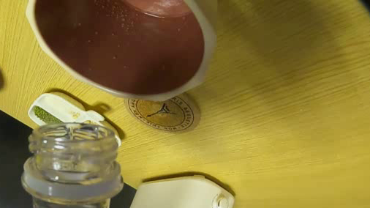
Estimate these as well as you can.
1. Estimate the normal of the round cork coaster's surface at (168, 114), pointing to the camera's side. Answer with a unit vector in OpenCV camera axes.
[-0.19, 0.78, -0.60]
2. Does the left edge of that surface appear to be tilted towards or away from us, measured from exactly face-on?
Away from us
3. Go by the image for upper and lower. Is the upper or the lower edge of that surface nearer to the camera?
The upper edge
